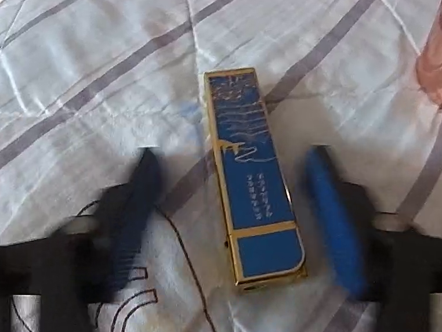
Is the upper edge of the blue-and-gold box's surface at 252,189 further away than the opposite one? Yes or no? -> yes
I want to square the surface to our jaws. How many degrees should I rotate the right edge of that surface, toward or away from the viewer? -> turn it away from the viewer by 2 deg
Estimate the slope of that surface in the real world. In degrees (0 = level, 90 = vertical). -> 0 deg
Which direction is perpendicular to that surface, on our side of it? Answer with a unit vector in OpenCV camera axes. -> x=-0.04, y=-0.49, z=-0.87
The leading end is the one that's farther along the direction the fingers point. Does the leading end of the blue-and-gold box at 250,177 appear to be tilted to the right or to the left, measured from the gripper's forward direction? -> left
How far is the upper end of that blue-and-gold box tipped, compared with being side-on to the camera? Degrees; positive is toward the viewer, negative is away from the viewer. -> -30
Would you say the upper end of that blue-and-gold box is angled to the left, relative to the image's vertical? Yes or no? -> yes
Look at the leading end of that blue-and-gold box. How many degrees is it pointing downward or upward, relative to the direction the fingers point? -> up by 29 deg
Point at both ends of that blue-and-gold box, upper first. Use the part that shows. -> 228,68 and 273,284
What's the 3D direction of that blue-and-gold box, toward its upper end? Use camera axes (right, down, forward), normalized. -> x=-0.13, y=-0.86, z=0.49
